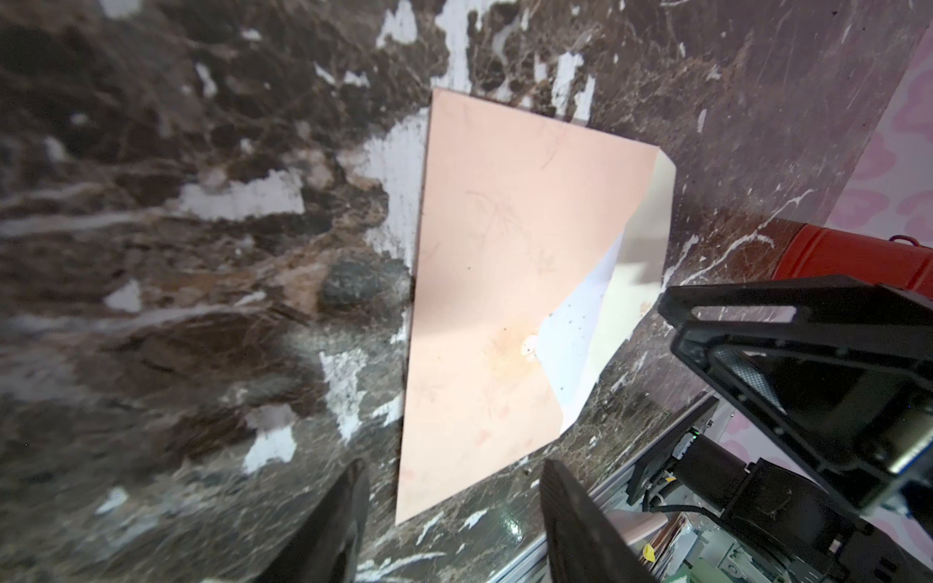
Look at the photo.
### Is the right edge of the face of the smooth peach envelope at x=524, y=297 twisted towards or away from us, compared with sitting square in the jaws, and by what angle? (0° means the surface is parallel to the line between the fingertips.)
33 deg away from us

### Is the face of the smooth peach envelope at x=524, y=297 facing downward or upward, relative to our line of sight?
Downward

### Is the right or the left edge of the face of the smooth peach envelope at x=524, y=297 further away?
The right edge

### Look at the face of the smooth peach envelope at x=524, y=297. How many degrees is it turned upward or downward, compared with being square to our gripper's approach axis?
1 deg downward

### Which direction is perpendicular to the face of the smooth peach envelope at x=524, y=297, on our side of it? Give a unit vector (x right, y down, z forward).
[0.58, 0.39, -0.72]

